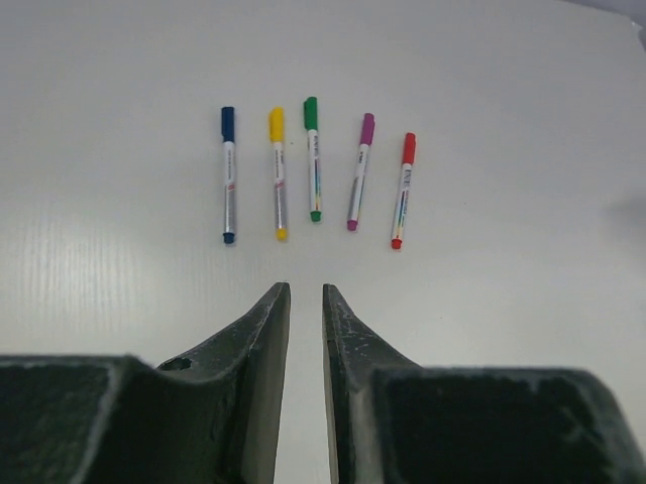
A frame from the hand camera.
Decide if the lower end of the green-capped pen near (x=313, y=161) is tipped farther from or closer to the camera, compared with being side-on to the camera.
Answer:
Closer.
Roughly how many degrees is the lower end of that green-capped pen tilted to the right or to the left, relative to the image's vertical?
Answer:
Right by 3 deg.
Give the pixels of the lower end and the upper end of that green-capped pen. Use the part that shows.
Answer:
(x=317, y=222) and (x=310, y=97)
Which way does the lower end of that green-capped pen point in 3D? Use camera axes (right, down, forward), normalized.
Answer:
(0.06, 0.94, -0.32)
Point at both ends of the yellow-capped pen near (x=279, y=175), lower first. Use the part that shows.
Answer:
(x=282, y=240) and (x=276, y=107)
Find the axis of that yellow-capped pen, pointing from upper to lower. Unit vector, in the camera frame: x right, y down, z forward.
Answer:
(0.08, 0.95, -0.30)
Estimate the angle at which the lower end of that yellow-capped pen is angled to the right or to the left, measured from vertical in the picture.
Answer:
Right by 3 deg.
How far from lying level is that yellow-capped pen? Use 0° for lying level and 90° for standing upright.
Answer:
1 deg.
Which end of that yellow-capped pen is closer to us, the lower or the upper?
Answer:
Lower.
